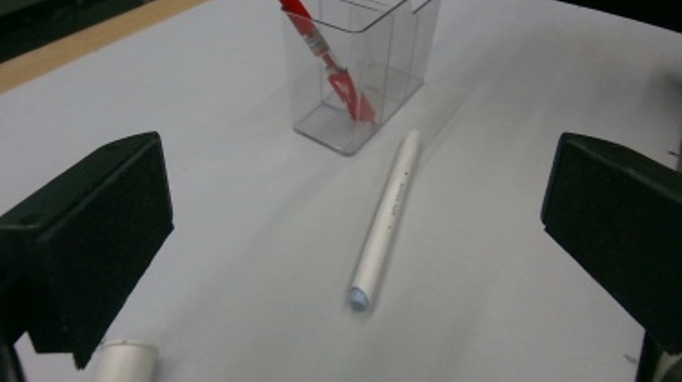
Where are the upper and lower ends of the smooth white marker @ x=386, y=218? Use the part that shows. x=415, y=131 and x=356, y=309
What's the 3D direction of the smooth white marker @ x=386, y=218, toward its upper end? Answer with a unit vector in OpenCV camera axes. [0.33, -0.72, 0.62]
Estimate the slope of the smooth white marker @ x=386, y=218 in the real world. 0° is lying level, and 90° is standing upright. 1°
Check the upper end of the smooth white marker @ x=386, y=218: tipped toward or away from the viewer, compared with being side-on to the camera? away
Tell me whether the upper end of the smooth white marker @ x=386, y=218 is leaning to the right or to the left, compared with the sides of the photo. right
